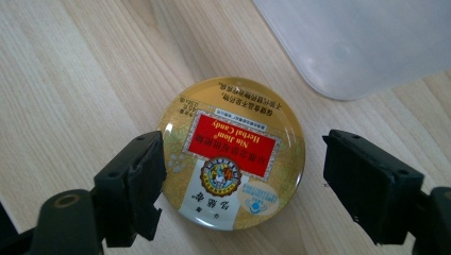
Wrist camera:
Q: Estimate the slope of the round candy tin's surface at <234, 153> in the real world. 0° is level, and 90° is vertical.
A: 1°
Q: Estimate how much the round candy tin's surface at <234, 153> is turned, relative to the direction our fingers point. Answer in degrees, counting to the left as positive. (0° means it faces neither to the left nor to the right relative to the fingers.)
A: 1
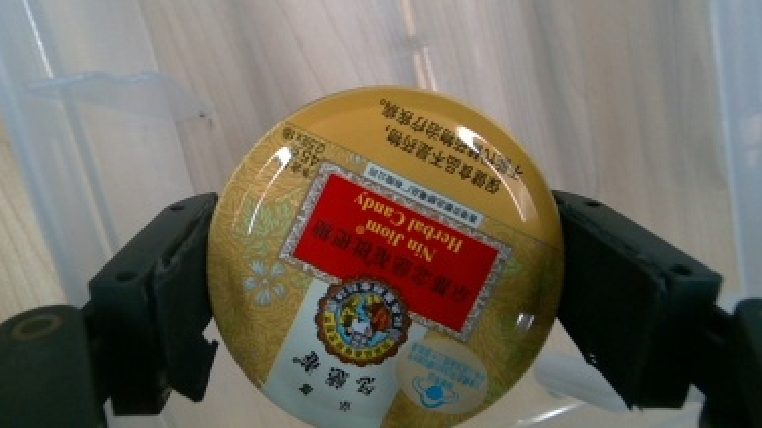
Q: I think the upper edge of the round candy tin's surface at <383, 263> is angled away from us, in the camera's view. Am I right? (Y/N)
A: N
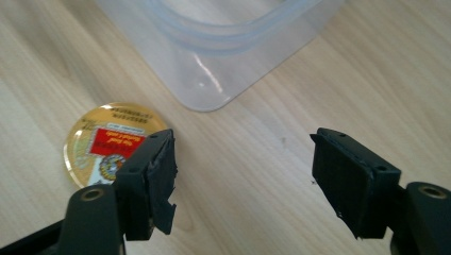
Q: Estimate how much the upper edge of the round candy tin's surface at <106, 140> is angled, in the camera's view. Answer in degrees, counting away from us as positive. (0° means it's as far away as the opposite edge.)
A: 14
